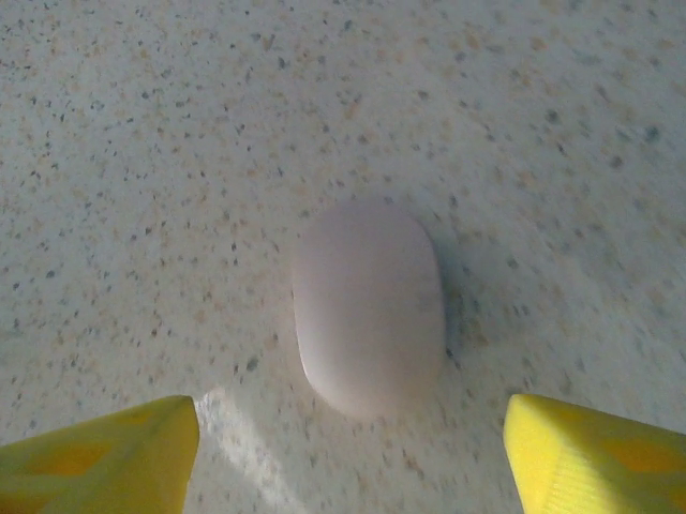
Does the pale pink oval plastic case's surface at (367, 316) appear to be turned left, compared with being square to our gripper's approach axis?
Yes.
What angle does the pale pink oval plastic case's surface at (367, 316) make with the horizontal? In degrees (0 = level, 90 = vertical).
1°.
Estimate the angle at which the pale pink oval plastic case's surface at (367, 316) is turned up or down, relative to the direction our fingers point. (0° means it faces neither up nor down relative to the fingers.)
Up by 28°.
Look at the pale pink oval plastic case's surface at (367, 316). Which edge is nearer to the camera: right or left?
Right.
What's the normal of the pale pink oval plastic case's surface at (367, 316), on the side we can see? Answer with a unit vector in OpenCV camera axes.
(-0.23, -0.04, -0.97)
